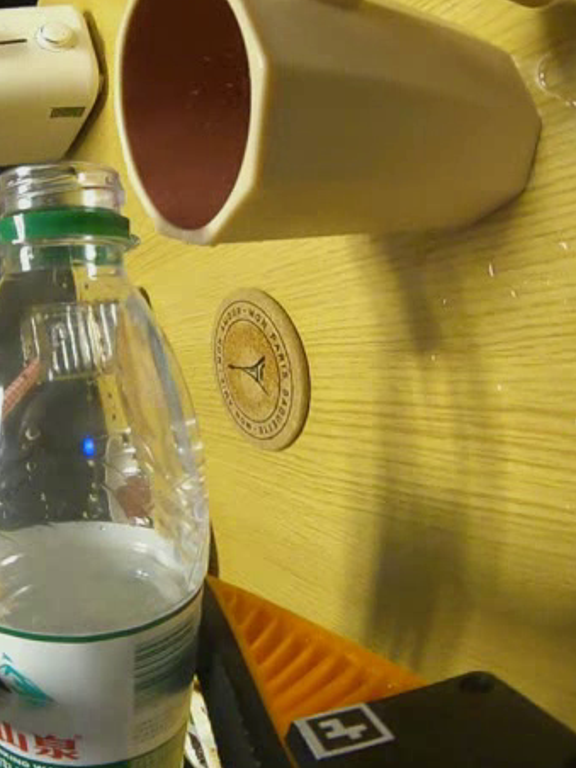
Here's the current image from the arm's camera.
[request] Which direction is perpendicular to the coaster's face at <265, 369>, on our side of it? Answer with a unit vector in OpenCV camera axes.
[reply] [-0.83, 0.10, -0.55]
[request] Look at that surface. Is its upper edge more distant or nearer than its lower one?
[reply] nearer
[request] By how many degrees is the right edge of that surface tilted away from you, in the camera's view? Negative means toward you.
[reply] -58
